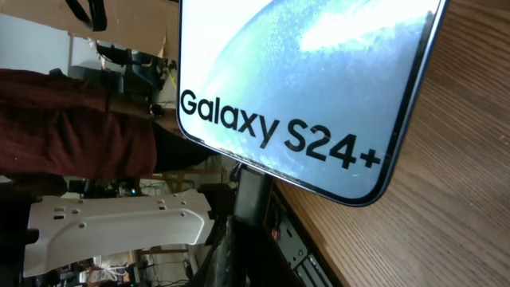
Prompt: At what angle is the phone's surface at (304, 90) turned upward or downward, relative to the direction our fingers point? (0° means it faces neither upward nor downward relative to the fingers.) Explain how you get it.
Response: Normal (right, down, forward): (-0.56, 0.18, -0.81)
Fingers: (0.00, -0.42, 0.91)
Result: 12 deg up.

